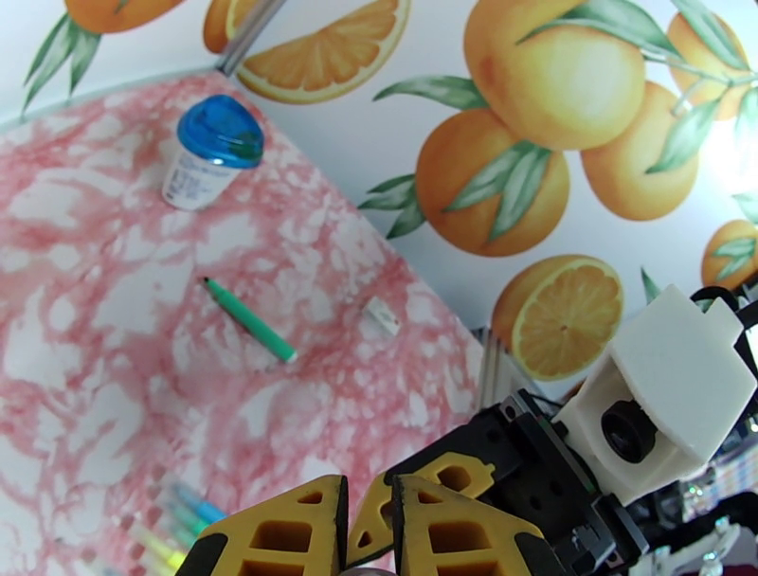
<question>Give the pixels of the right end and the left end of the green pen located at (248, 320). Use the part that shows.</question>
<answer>(295, 360) and (203, 278)</answer>
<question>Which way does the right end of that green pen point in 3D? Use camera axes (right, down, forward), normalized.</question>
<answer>(0.71, 0.67, 0.22)</answer>
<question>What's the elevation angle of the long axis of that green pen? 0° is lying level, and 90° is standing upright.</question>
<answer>2°.</answer>
